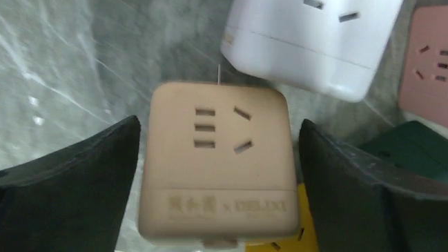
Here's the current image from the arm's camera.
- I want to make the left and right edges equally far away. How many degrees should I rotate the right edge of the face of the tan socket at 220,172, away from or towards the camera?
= turn it 3 degrees towards the camera
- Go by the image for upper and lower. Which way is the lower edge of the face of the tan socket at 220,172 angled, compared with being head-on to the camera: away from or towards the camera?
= towards
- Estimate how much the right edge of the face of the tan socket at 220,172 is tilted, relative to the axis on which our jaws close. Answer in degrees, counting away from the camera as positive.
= 5
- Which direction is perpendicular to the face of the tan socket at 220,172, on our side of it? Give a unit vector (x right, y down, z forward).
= x=0.07, y=-0.35, z=-0.93
